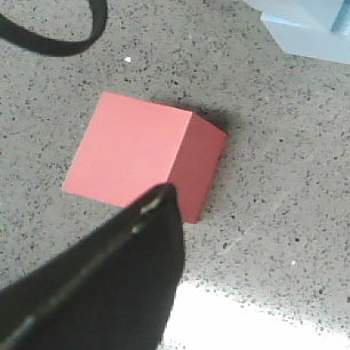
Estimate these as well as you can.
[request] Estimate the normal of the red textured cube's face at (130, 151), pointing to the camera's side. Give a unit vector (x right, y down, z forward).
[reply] x=-0.41, y=-0.16, z=-0.90
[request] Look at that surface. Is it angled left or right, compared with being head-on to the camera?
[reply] left
